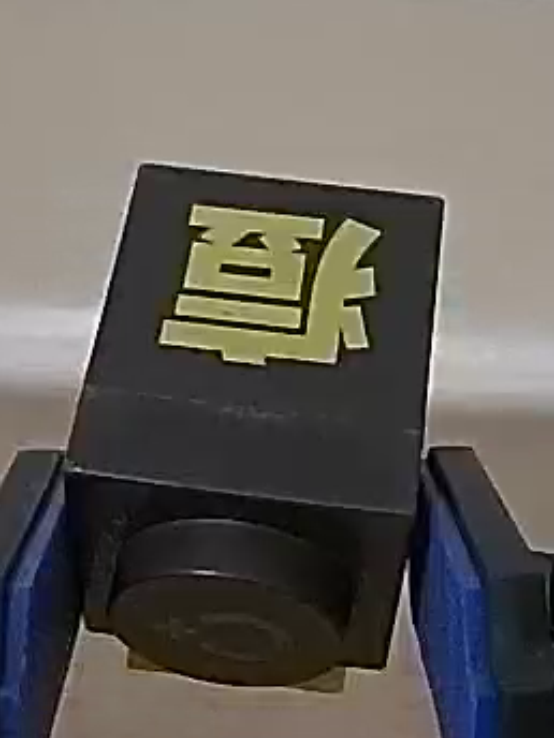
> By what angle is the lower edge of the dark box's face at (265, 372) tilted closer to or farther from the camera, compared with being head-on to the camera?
36° closer
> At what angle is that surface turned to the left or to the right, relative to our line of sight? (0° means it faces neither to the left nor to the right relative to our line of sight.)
4° right
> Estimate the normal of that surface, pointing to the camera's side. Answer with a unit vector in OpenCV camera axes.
[0.07, -0.59, -0.80]
